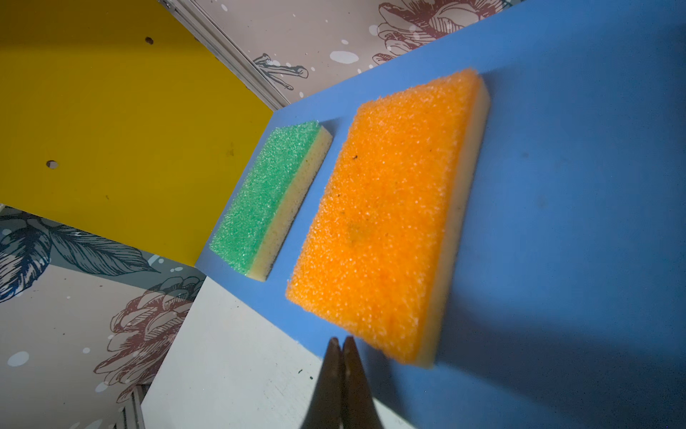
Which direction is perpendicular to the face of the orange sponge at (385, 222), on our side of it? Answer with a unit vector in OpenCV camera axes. x=-0.61, y=-0.39, z=-0.68
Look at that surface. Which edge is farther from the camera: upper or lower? upper
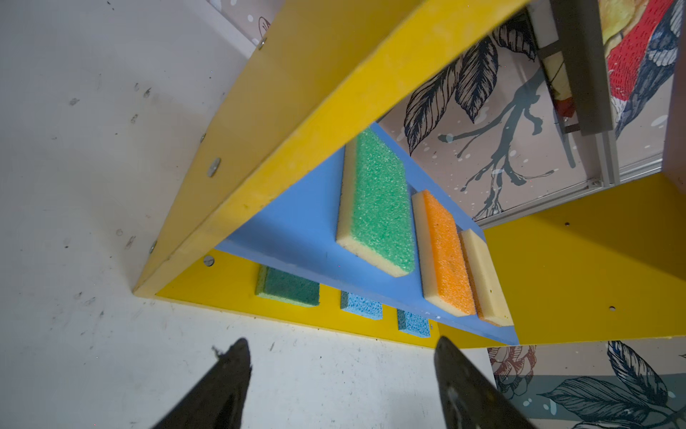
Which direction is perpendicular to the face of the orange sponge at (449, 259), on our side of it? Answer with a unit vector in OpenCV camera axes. x=0.70, y=-0.37, z=-0.61
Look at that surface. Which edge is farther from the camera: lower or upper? upper
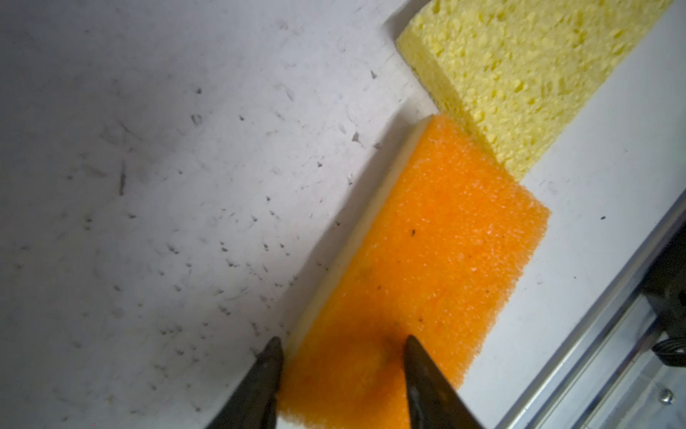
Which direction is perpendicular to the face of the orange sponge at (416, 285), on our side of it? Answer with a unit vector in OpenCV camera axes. x=0.21, y=0.08, z=-0.97
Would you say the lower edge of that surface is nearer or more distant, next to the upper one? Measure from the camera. more distant
